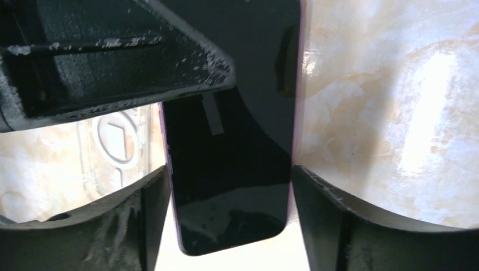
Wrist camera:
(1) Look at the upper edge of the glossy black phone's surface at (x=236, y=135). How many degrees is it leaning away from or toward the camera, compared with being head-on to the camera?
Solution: 18 degrees toward
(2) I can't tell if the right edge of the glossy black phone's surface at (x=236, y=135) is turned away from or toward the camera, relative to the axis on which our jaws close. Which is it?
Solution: away
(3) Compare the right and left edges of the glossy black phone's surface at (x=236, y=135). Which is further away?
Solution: right
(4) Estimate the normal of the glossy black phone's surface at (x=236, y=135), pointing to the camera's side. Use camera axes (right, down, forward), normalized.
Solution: x=0.20, y=0.30, z=-0.93
